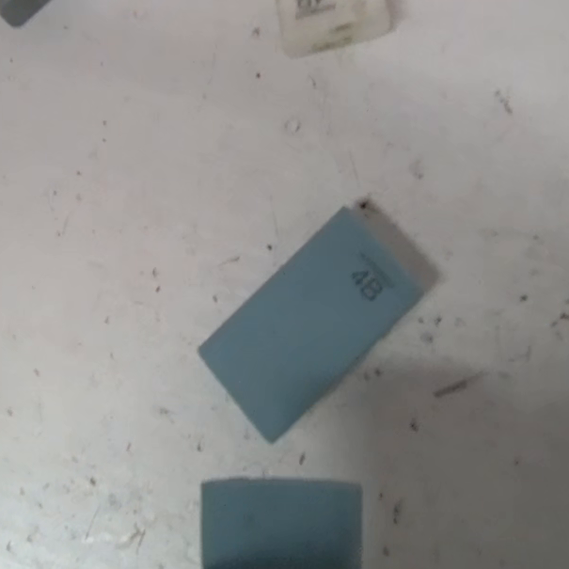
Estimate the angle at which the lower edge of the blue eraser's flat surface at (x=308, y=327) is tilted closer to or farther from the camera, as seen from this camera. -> closer to the camera by 4 deg
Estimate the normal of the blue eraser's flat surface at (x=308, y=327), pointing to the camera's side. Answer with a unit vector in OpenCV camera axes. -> [-0.13, -0.13, -0.98]
